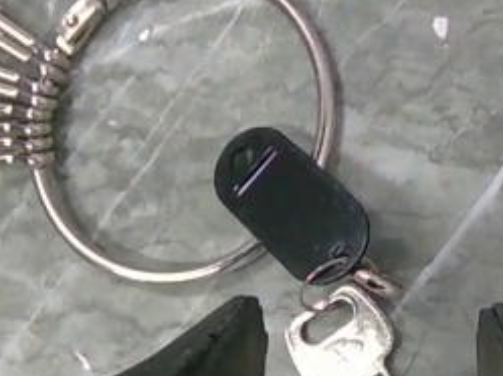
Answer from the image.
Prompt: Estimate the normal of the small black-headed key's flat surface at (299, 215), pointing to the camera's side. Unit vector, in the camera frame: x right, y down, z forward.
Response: x=-0.46, y=-0.26, z=-0.85

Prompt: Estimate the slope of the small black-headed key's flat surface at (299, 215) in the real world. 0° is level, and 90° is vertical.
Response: 8°.

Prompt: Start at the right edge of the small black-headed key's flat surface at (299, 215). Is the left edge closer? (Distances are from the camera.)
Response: No.

